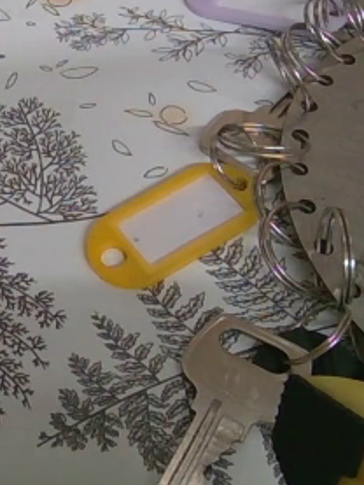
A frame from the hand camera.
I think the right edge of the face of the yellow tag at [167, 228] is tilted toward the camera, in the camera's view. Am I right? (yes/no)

no

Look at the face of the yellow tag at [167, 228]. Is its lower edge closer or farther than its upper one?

closer

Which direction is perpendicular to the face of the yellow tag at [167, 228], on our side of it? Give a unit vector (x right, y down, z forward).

[0.14, -0.51, -0.85]

